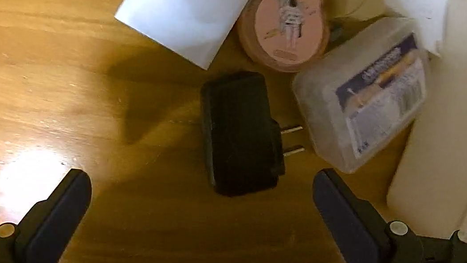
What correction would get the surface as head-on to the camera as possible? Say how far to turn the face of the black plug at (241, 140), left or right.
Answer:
turn it 13° left
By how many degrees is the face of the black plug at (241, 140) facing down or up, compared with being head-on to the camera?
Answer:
16° down
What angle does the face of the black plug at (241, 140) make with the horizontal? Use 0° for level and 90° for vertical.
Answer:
6°
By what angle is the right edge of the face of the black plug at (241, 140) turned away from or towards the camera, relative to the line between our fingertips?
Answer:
4° away
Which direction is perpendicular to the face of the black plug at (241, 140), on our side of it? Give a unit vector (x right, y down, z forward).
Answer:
x=0.20, y=0.23, z=-0.95
